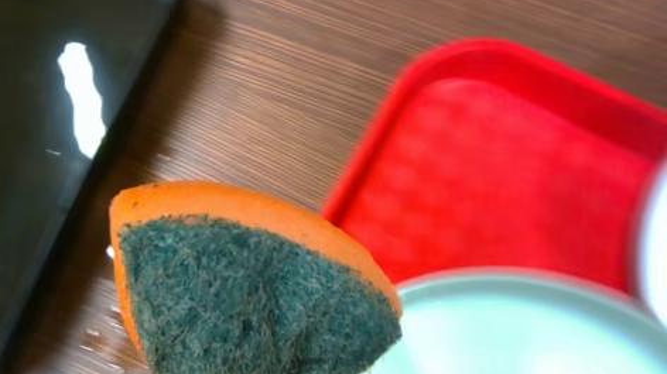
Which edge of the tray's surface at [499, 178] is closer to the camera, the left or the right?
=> Left
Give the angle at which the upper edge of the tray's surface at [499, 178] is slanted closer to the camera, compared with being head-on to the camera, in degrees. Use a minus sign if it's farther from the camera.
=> -15
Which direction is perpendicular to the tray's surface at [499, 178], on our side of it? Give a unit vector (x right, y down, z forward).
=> x=0.16, y=-0.23, z=-0.96
